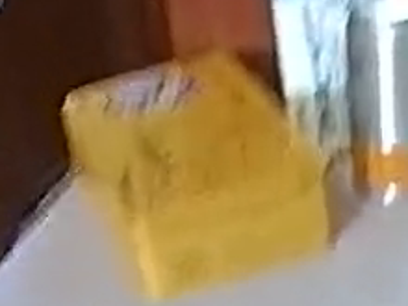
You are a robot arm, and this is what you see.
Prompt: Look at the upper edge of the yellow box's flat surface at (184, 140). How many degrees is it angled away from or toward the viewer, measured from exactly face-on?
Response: Away by 63°.

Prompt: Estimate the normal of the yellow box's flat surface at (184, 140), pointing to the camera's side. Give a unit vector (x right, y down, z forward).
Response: (-0.14, -0.87, -0.46)

